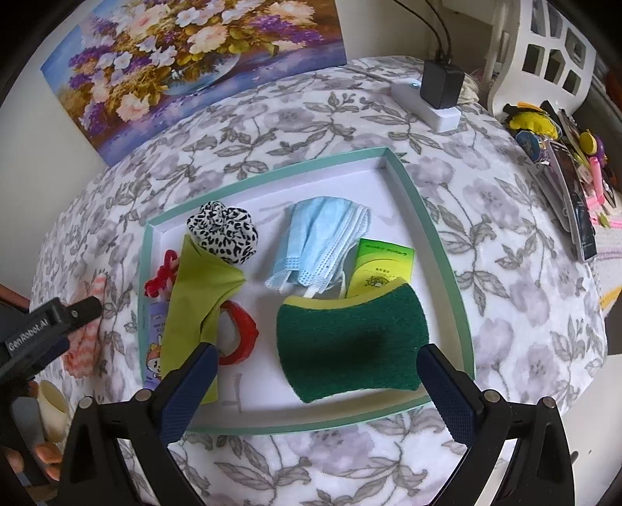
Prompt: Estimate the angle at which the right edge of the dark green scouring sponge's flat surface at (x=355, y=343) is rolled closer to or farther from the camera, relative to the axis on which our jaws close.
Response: 13° closer to the camera

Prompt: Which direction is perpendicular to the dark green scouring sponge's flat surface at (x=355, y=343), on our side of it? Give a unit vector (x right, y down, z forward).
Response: (-0.24, -0.08, -0.97)

